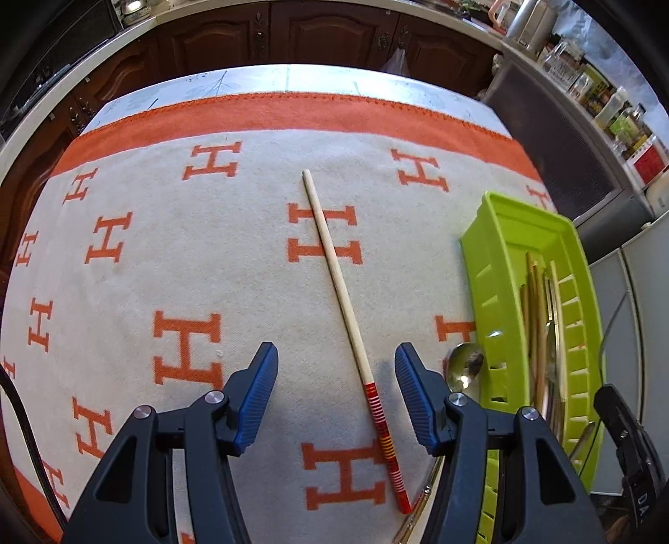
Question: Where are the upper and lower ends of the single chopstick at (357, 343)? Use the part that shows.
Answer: (304, 170) and (406, 514)

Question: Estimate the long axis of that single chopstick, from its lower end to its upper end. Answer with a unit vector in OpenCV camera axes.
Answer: (-0.27, -0.90, 0.35)

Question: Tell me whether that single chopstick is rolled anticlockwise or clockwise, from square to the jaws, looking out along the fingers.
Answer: Anticlockwise.

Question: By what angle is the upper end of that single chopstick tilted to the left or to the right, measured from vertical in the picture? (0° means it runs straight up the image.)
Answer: To the left by 16°.

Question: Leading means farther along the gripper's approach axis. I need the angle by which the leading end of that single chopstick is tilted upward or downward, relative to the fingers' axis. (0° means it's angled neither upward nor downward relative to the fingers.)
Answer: Upward by 56°.

